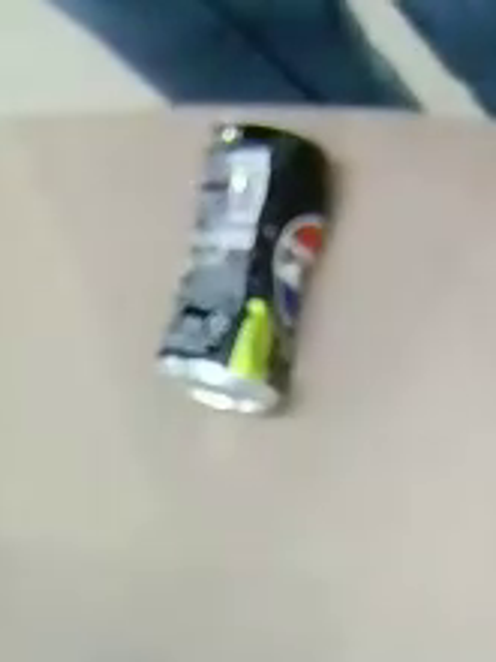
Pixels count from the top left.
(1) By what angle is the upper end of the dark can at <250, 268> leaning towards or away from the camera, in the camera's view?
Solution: Away by 17°.
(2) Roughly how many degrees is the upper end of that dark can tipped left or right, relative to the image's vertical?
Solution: Right by 12°.
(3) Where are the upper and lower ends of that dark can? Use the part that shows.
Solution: <278, 129> and <219, 407>
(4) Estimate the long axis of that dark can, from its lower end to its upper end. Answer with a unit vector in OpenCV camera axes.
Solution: (0.23, -0.94, 0.24)
